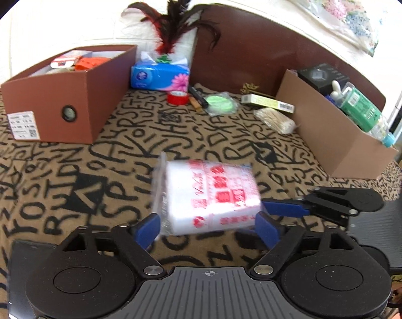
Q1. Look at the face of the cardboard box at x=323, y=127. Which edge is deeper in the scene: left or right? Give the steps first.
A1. Normal (right, down, forward): (-0.98, -0.02, -0.20)
Result: Left

